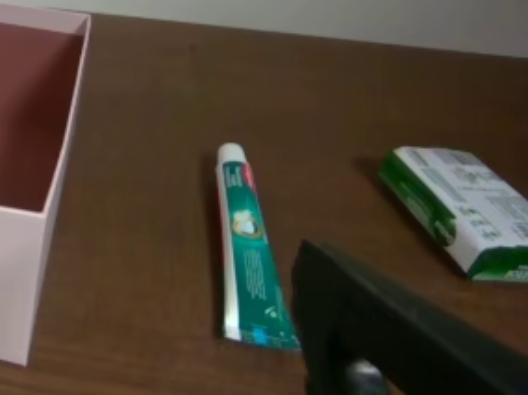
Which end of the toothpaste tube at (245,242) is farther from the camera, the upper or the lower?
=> upper
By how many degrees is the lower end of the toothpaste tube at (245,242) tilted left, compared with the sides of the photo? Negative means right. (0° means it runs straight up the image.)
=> -9
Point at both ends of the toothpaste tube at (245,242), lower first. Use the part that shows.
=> (263,349) and (229,144)
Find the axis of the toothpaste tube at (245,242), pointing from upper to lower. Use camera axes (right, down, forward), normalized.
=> (0.11, 0.71, -0.69)
